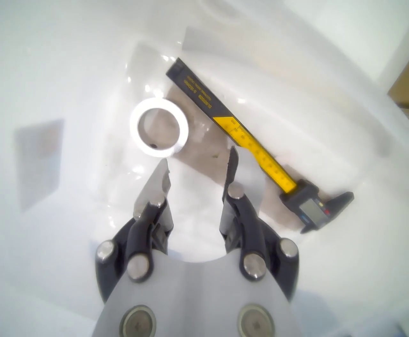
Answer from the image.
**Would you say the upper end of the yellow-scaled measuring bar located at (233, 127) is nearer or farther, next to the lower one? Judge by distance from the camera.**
Nearer

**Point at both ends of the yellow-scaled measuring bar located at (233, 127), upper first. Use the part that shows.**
(171, 66) and (293, 189)

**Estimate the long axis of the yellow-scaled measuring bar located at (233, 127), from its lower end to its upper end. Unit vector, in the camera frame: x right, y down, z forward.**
x=-0.73, y=-0.62, z=-0.29

